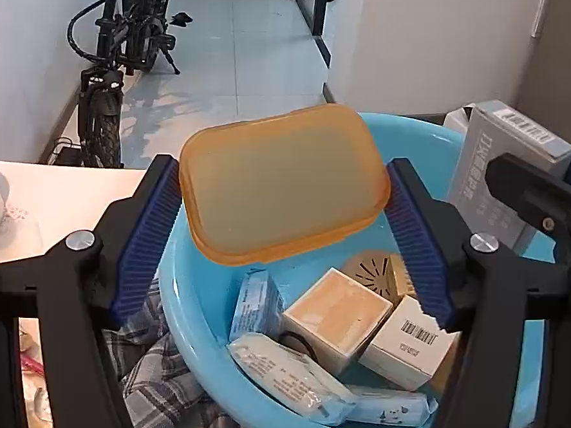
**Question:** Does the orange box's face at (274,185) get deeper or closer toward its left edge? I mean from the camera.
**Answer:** Closer

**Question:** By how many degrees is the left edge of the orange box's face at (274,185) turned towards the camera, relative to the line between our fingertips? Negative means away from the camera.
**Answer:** 8

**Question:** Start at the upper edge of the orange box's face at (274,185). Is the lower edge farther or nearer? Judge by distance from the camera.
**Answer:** Nearer

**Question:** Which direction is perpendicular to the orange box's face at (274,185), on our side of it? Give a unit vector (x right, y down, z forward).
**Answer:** [0.16, -0.20, -0.97]

